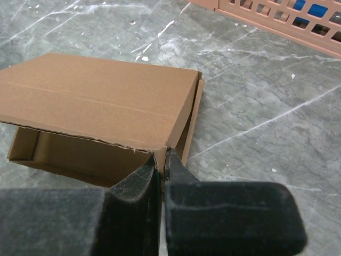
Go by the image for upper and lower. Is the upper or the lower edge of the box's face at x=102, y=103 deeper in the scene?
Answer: The upper edge
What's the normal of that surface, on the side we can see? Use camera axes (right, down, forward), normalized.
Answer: [0.07, -0.80, -0.60]
